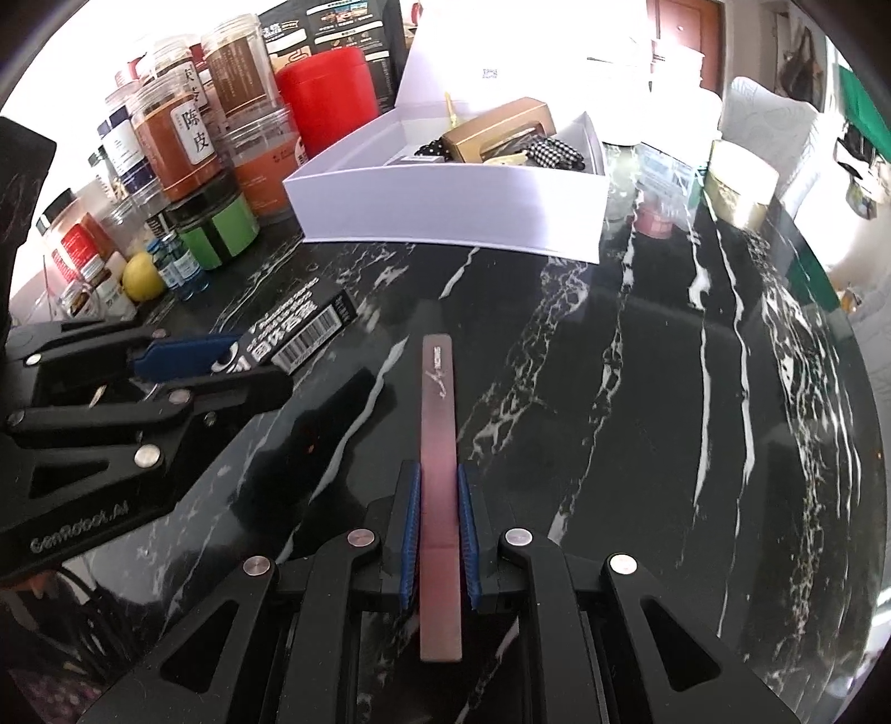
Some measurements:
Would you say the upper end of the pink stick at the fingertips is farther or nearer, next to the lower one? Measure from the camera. farther
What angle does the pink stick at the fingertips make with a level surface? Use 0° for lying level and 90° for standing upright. 1 degree
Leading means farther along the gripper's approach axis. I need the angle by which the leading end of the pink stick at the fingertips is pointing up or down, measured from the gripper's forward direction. 40 degrees up
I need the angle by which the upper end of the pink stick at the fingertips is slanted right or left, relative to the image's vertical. 1 degree left
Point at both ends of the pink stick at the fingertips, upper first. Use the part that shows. 437,334 and 440,663
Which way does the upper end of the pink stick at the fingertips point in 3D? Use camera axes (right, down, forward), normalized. x=-0.02, y=-0.78, z=0.62
